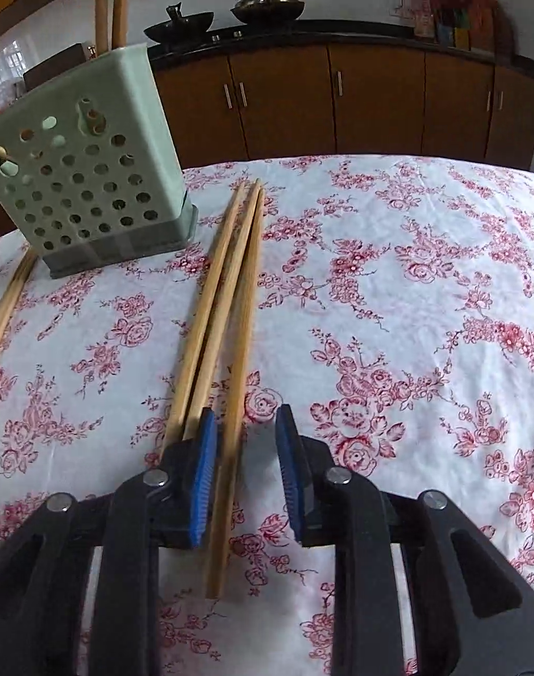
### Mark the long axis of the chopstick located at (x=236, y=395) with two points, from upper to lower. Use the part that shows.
(x=261, y=189) and (x=212, y=598)

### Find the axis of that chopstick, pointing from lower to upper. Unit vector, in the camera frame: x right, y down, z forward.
x=0.05, y=-0.81, z=0.58

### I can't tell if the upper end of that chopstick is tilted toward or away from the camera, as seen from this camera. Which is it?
away from the camera

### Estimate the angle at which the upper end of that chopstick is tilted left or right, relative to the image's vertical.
right by 7 deg

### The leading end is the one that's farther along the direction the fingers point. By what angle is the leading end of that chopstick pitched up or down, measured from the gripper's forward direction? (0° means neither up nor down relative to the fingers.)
up by 40 deg

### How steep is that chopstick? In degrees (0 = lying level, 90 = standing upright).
0 deg

